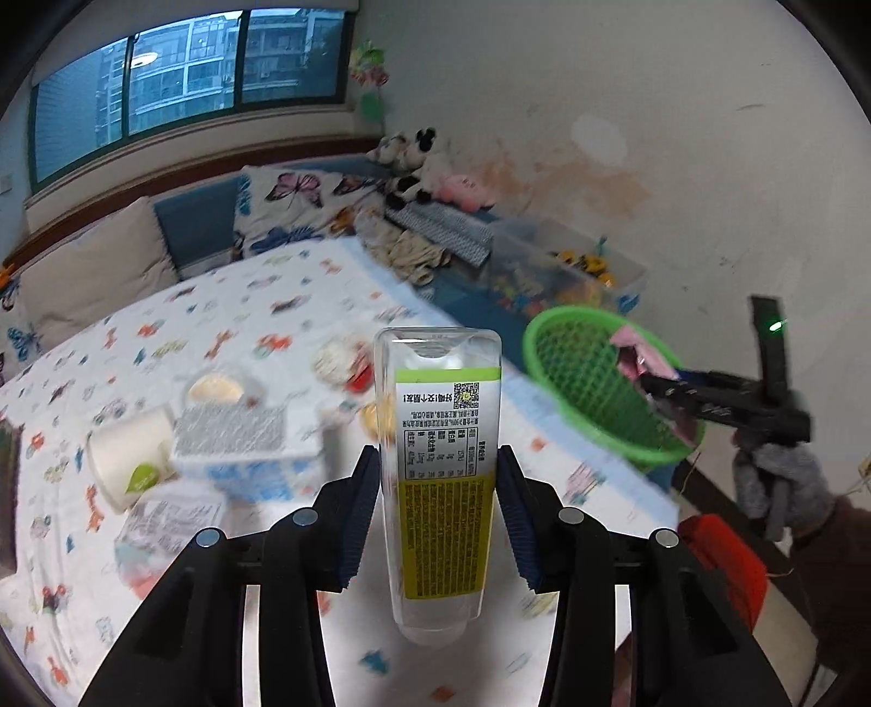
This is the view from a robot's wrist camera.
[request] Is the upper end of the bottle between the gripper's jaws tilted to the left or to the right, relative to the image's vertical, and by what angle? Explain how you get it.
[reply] Ends: upper column 437, row 327; lower column 436, row 645
Result: 0 degrees
